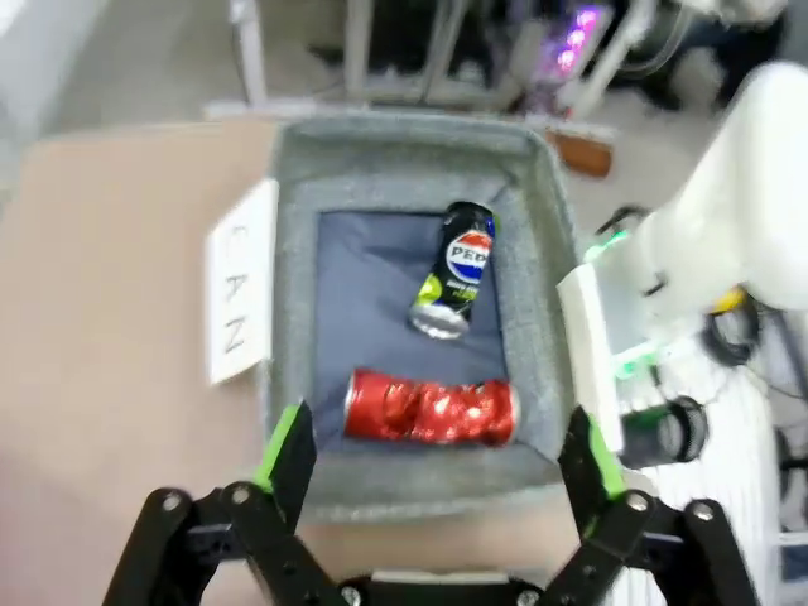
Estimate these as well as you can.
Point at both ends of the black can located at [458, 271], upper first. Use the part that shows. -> [479, 204] and [436, 338]
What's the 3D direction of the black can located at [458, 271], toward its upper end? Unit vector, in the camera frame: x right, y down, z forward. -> x=0.32, y=-0.88, z=0.36
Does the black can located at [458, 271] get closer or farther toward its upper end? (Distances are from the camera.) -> Farther.
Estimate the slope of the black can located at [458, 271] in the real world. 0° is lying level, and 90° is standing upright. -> 2 deg.
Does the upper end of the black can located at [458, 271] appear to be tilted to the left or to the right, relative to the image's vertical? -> To the right.
